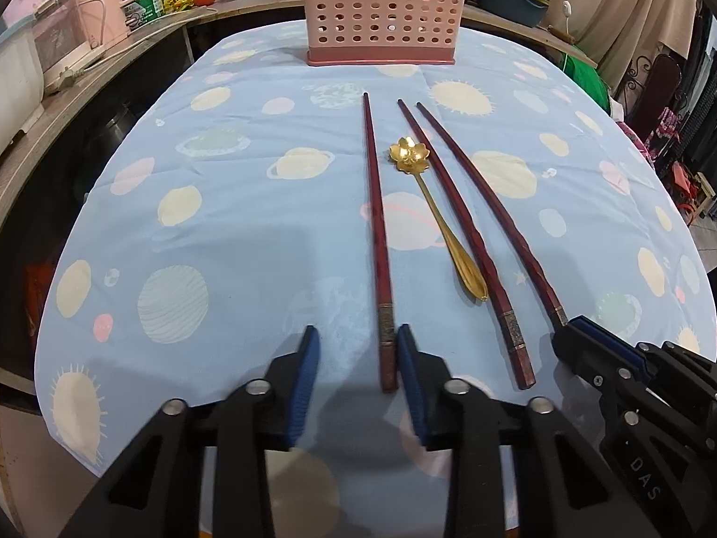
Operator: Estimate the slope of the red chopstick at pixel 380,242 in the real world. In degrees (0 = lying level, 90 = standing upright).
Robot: 0°.
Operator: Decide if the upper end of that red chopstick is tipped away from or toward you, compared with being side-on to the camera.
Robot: Away.
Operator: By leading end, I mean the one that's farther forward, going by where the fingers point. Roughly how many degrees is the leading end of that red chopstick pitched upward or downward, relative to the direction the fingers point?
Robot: 44° up.
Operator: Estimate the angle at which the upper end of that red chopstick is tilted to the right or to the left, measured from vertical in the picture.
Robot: 5° left.
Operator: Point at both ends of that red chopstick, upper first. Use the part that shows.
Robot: 365,92 and 389,392
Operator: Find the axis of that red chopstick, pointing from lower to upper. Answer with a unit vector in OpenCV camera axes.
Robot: x=-0.03, y=-0.88, z=0.47
